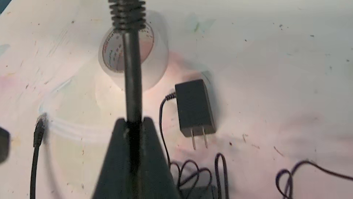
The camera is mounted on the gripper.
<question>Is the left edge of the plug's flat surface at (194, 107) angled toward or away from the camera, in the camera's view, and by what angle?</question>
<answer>12 degrees away</answer>
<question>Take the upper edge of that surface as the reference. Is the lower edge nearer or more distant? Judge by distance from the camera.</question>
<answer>Nearer</answer>
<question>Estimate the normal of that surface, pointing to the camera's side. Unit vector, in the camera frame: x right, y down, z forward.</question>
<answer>[-0.25, -0.38, -0.89]</answer>
